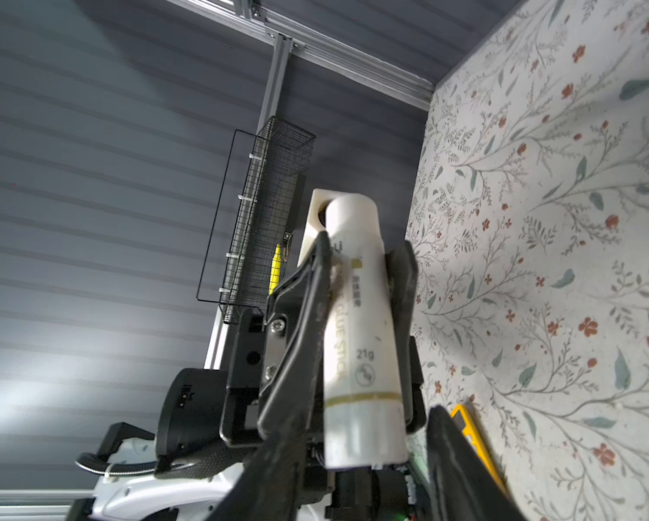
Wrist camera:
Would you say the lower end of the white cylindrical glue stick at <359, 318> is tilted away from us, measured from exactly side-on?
No.

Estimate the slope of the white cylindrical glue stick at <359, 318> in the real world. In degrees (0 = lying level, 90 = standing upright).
3 deg.

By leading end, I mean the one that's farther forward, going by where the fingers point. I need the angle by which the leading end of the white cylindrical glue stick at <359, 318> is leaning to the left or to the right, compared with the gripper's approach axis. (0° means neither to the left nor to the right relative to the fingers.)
To the left by 1 deg.

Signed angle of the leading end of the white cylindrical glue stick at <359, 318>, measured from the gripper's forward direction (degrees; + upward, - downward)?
32

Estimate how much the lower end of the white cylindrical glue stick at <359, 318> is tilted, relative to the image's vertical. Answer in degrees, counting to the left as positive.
-1

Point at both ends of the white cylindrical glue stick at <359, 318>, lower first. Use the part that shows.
<360, 466> and <358, 193>

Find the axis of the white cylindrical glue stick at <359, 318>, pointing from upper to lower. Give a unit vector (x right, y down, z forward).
x=-0.05, y=0.86, z=-0.50

